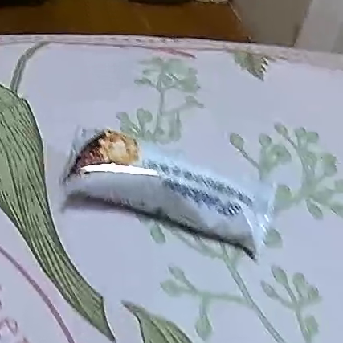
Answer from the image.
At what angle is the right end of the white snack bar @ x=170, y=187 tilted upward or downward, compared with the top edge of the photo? down by 21 degrees
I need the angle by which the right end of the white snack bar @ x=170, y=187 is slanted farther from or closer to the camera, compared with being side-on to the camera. farther by 8 degrees
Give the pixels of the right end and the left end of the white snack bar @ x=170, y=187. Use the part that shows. x=267, y=228 and x=70, y=151
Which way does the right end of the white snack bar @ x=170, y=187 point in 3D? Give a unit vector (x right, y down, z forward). (0.92, 0.38, 0.13)
